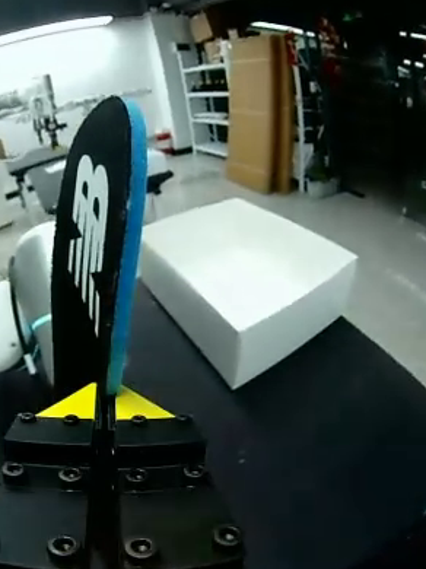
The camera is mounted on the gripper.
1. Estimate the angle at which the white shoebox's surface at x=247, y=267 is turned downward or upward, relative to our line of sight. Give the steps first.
Normal (right, down, forward): (-0.02, -0.80, -0.60)
Result: up by 56°
